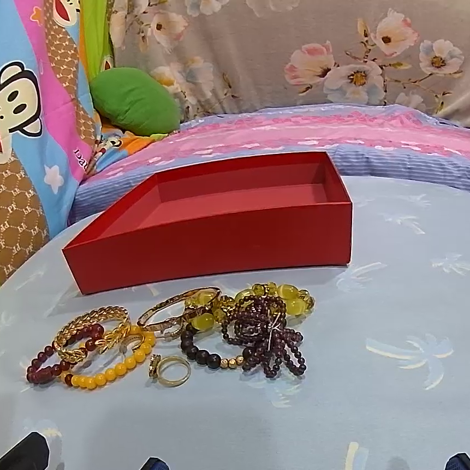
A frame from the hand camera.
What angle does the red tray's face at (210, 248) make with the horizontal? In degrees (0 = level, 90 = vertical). 89°
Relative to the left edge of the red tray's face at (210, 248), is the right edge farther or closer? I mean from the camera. closer
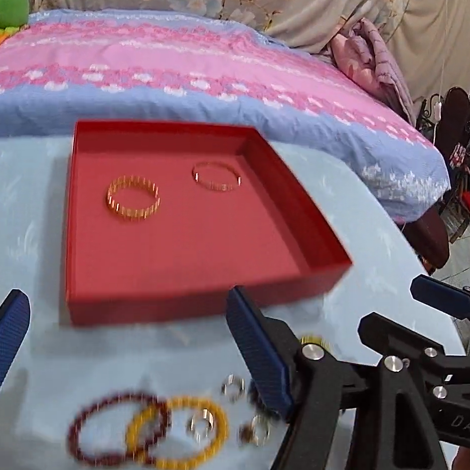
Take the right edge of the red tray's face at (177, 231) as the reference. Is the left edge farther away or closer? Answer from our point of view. closer
